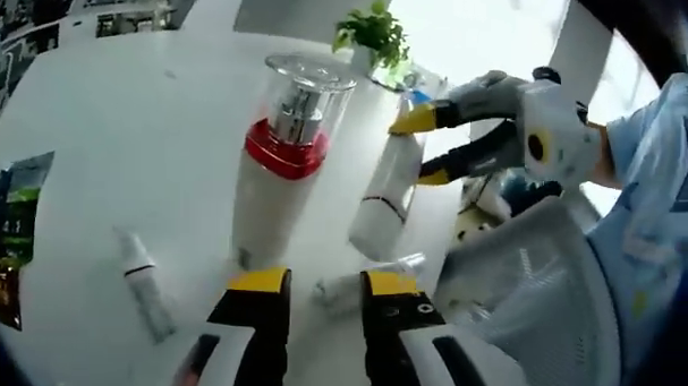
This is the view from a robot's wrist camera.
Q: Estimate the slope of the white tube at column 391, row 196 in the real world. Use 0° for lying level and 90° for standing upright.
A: 26°.
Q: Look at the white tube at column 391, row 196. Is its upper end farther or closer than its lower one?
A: Farther.
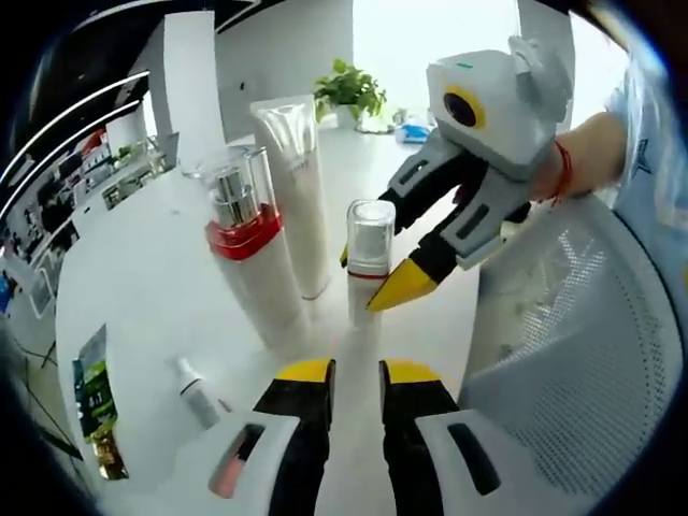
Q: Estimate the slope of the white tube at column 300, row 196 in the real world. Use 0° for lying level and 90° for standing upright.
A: 85°.
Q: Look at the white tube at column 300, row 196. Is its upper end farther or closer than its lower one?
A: Closer.
